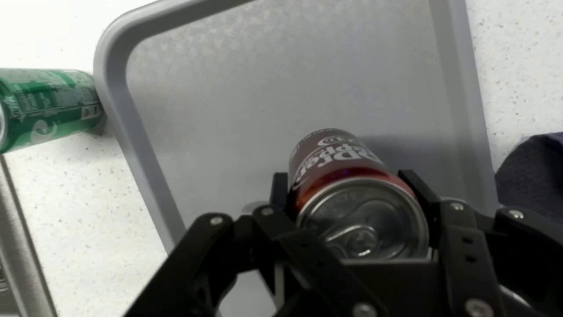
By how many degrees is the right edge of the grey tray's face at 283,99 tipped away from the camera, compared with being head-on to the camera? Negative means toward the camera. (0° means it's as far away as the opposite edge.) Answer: -4
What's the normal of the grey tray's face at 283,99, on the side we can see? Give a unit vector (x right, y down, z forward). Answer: (-0.07, 0.26, -0.96)
